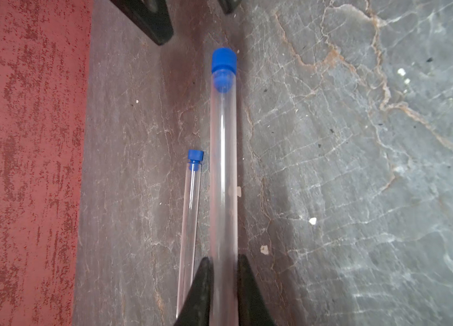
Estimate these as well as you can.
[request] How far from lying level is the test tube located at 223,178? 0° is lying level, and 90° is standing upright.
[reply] 4 degrees.
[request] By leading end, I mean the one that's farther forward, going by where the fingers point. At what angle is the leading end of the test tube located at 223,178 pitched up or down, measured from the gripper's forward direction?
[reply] 51 degrees up.
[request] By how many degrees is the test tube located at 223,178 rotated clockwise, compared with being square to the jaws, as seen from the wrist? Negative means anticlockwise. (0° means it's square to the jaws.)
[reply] -1
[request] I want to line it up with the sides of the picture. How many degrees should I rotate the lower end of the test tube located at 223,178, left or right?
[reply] Turn it 1 degree left.
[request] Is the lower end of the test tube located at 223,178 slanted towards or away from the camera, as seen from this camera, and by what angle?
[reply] 11 degrees towards.
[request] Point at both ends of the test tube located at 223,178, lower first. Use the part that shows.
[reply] 224,325 and 221,47
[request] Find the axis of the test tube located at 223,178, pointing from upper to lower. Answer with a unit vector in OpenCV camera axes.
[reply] (0.02, 0.98, -0.21)
